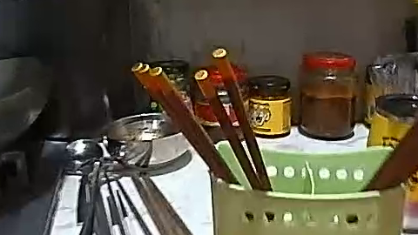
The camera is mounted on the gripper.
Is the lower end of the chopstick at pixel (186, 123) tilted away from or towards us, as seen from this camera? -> away
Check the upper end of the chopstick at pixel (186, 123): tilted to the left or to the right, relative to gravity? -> left
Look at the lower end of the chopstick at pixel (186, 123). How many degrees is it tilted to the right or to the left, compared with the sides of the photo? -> right by 36 degrees
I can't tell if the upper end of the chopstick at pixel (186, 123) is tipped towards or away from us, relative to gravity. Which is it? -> towards
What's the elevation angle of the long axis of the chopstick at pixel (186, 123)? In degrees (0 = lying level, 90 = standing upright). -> 55 degrees
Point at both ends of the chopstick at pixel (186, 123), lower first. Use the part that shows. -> (232, 186) and (140, 61)
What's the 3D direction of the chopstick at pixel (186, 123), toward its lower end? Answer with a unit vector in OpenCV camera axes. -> (0.43, 0.65, 0.62)
